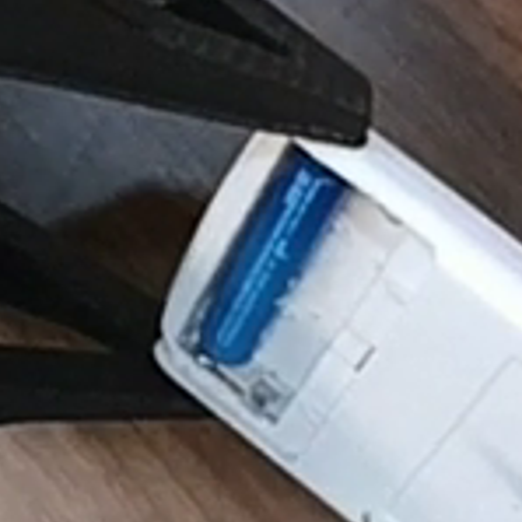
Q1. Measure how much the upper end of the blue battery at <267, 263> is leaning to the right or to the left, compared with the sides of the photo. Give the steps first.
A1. Ends: upper <321, 163>; lower <214, 363>
Result: 28 degrees right.

